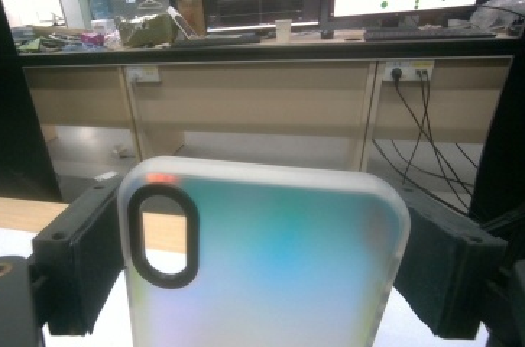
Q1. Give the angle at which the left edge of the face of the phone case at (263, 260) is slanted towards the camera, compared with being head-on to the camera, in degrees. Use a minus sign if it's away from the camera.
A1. 2

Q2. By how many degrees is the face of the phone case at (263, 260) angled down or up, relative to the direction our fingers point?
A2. down by 2°

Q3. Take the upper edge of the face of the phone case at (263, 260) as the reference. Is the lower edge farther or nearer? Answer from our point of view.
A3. farther

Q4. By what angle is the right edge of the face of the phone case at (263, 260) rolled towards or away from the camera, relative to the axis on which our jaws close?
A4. towards the camera by 6°

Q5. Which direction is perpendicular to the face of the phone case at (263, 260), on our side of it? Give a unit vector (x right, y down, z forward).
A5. x=0.03, y=0.34, z=-0.94

